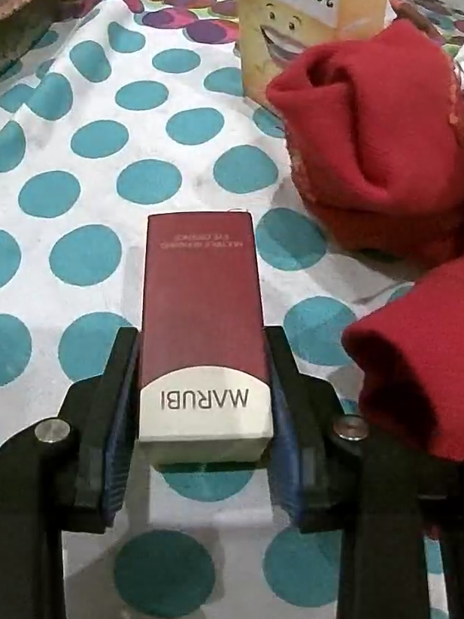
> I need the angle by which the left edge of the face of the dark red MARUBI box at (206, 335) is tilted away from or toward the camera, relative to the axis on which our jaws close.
2 degrees away.
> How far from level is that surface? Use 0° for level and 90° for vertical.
1 degree.
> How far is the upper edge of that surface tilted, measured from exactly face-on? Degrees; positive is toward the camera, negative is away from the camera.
-25
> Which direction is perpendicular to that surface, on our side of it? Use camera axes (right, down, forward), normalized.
[0.03, -0.47, -0.88]
